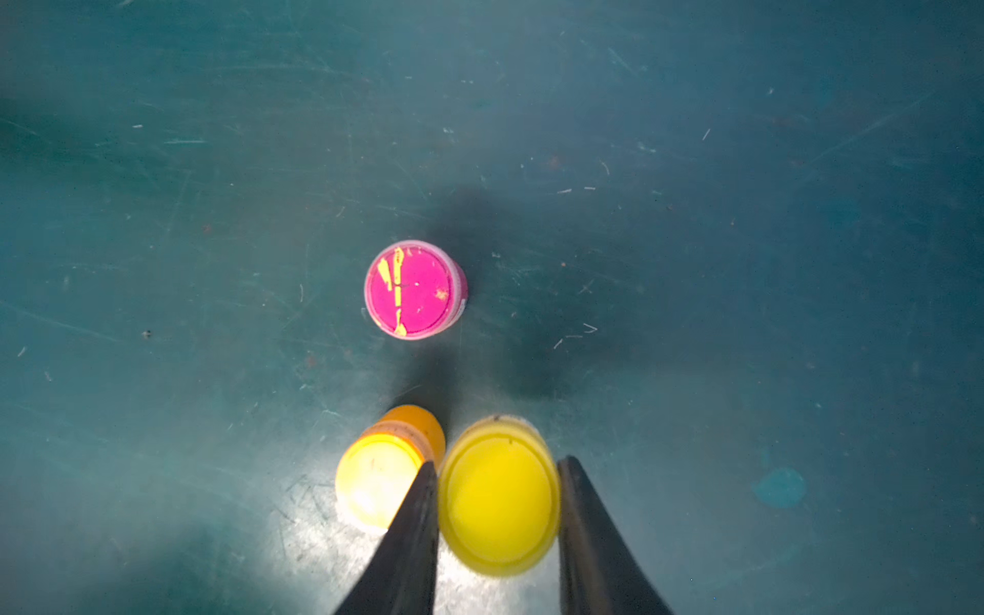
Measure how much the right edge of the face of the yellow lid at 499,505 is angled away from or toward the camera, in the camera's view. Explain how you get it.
Normal (right, down, forward): (-0.06, -0.04, -1.00)
Result: Toward by 3°

